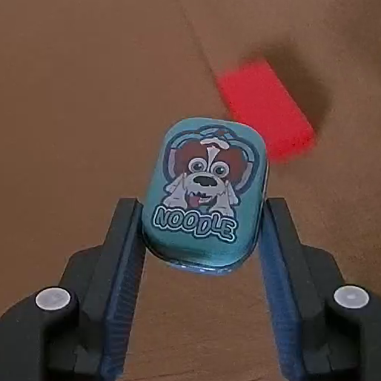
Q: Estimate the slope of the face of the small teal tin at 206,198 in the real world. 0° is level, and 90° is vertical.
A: 9°
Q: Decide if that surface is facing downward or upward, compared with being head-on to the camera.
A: up
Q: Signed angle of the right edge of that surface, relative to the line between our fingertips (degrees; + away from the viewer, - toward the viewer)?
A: -1
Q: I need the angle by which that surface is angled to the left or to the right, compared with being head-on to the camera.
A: 0°
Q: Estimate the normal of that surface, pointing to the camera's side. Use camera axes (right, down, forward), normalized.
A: [-0.03, -0.46, -0.89]
